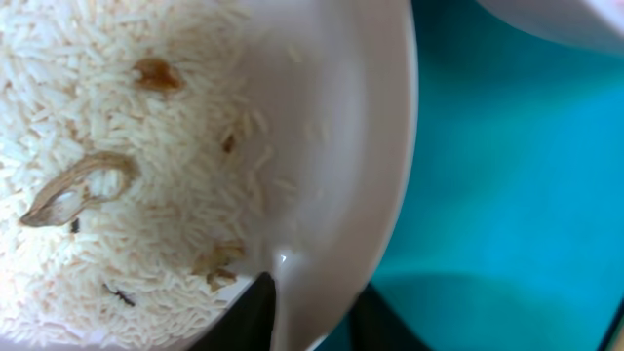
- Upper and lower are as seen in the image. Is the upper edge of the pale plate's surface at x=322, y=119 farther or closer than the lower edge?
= Closer.
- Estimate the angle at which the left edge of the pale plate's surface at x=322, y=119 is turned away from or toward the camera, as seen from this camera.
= 4° toward.
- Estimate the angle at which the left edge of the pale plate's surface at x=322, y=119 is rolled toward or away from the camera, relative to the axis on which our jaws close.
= 2° toward.
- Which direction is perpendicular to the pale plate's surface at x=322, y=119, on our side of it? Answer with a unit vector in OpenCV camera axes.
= x=0.03, y=0.33, z=-0.95
